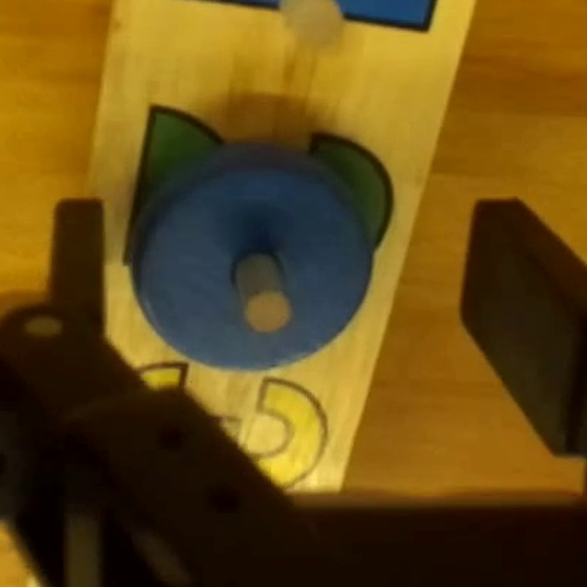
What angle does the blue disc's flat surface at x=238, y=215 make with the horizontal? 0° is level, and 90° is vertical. 1°.
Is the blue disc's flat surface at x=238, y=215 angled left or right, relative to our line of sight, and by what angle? Right by 8°.
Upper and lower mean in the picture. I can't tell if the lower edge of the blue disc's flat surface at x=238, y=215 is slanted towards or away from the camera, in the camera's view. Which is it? Away.
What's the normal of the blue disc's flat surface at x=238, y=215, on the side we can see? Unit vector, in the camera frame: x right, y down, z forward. [0.17, 0.48, -0.86]
